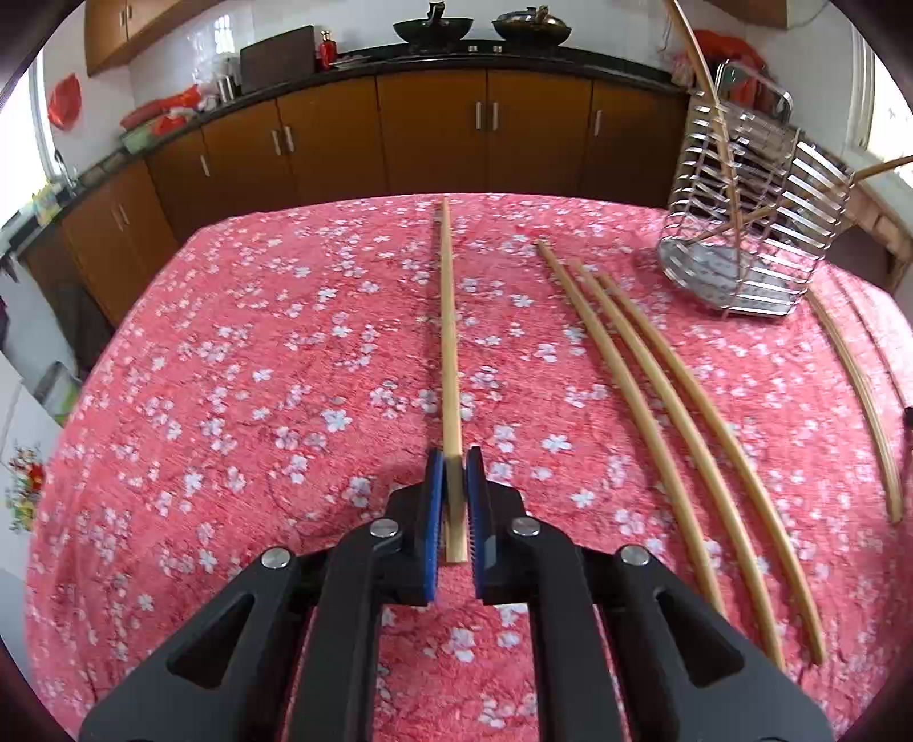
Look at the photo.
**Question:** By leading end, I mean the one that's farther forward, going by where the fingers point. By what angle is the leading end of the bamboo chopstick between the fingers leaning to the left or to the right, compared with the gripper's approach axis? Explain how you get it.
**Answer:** Ends: upper 444,198; lower 457,562
Axis, lower to upper (right, down, forward): [-0.04, -0.78, 0.62]
Fingers: [-0.01, -0.26, 0.96]
Result: 2° to the left.

